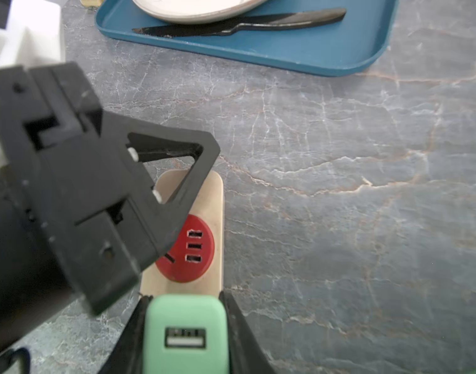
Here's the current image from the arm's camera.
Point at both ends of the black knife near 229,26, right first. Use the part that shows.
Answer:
344,16 and 133,34
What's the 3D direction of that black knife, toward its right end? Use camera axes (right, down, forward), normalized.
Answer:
(0.99, 0.10, -0.01)
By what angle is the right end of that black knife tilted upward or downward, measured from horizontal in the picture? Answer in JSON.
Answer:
{"direction": "up", "degrees": 5}
